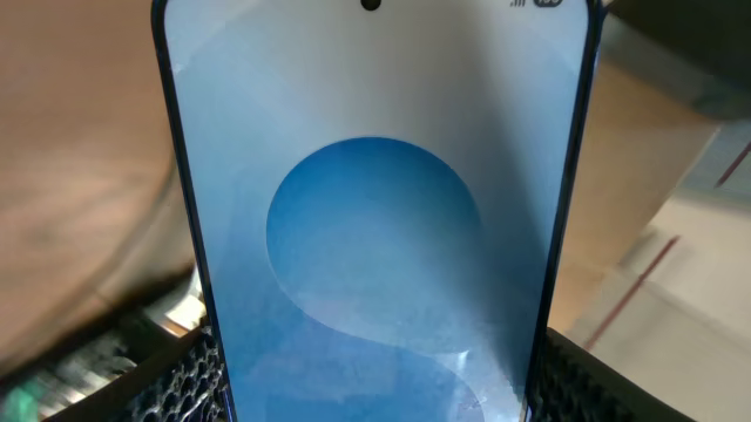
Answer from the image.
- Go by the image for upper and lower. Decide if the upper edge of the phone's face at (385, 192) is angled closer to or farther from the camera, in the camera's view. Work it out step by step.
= Normal (right, down, forward): x=-0.04, y=0.31, z=-0.95
Result: closer
